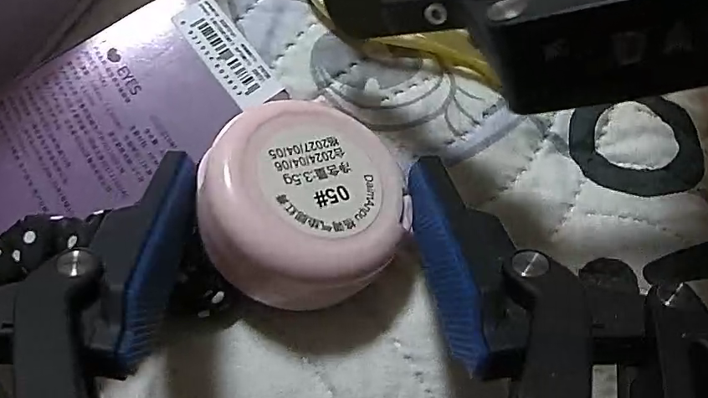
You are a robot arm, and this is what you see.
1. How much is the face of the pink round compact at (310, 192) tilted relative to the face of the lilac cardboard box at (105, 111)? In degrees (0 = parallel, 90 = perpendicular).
16°.
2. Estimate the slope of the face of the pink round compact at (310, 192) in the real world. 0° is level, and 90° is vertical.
19°.
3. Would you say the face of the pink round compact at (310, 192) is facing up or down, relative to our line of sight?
Up.
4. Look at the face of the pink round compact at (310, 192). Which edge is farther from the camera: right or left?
The right edge.
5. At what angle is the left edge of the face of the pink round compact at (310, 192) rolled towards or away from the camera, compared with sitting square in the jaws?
16° towards the camera.
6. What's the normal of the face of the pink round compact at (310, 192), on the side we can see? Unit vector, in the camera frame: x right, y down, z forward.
x=0.37, y=-0.44, z=-0.82
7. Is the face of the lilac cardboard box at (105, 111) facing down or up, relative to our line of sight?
Up.
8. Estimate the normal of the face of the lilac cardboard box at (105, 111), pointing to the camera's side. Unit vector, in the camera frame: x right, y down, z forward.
x=0.24, y=-0.23, z=-0.94
